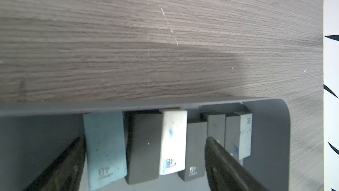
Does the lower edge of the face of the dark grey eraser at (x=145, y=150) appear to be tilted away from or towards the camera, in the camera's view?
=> Away from the camera
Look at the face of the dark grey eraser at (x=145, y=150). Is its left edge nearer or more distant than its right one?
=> Nearer
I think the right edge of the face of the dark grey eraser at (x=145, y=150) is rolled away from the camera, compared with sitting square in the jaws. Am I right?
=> Yep
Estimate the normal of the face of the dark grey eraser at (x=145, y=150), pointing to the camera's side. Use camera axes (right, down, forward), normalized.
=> (0.47, 0.18, -0.86)
